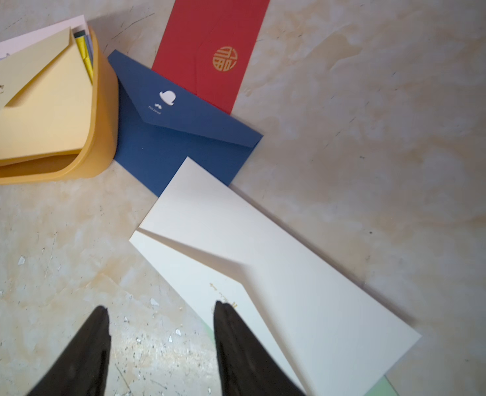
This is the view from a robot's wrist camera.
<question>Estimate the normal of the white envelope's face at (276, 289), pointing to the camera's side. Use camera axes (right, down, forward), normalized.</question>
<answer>x=0.02, y=-0.11, z=-0.99</answer>
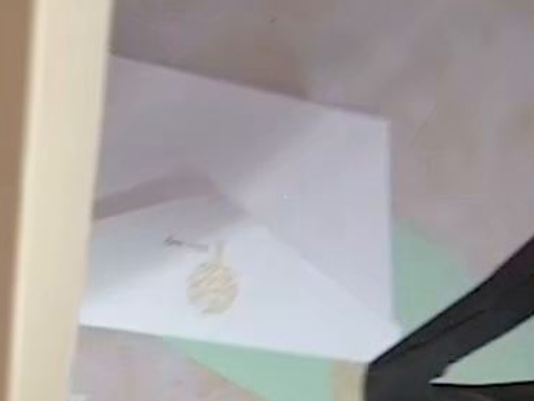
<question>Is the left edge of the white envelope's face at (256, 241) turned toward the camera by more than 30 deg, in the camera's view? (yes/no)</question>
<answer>Yes</answer>
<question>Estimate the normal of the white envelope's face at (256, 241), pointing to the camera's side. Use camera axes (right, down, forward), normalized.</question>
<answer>x=0.63, y=-0.29, z=-0.72</answer>
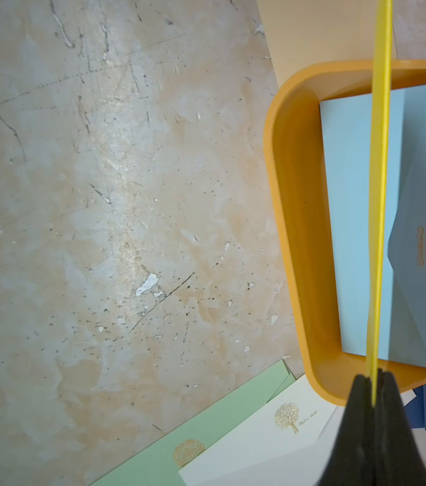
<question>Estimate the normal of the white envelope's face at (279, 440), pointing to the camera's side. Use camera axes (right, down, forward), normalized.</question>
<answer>x=-0.20, y=0.24, z=-0.95</answer>
